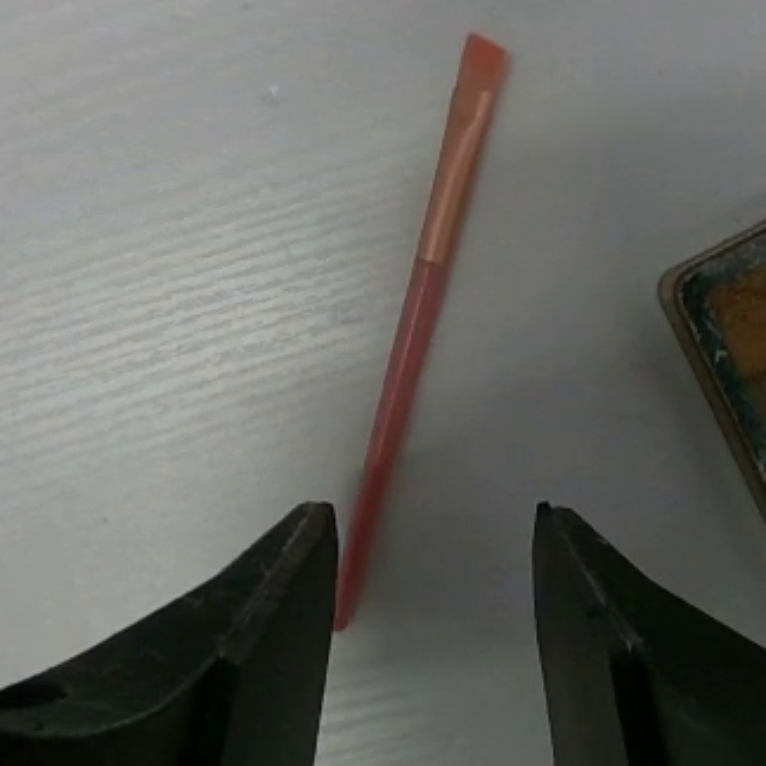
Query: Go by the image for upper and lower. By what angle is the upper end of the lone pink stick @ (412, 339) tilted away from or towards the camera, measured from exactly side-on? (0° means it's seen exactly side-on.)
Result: Towards by 4°
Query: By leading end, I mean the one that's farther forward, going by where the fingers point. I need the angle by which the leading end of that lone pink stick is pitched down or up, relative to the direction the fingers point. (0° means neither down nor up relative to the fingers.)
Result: Up by 48°
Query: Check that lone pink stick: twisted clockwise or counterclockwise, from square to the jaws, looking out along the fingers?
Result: Clockwise
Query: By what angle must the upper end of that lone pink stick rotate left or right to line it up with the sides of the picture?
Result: Turn it left by 14°
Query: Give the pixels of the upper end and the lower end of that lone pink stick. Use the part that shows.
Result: (490, 37) and (337, 632)
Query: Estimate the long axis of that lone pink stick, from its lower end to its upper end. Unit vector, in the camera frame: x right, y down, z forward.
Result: [0.24, -0.96, -0.12]
